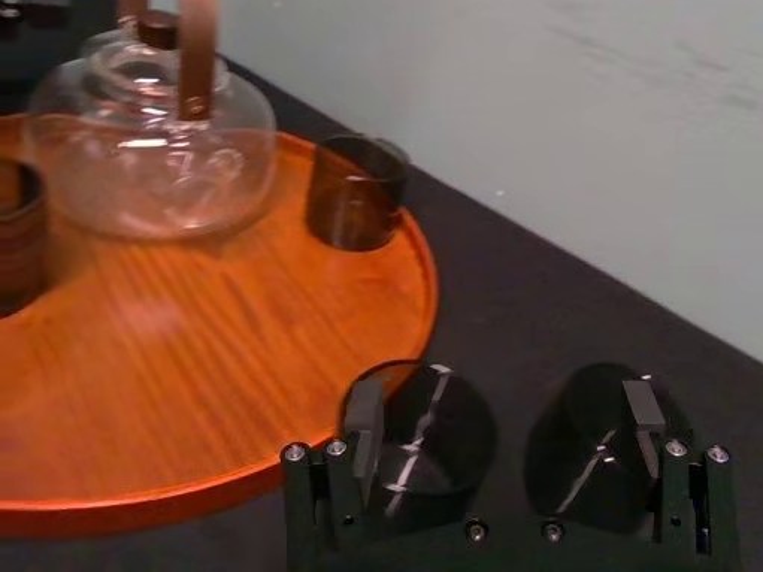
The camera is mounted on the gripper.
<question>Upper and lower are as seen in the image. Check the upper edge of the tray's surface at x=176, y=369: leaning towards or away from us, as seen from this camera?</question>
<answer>away</answer>
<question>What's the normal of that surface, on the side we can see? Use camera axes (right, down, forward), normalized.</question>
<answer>[0.17, -0.76, -0.63]</answer>
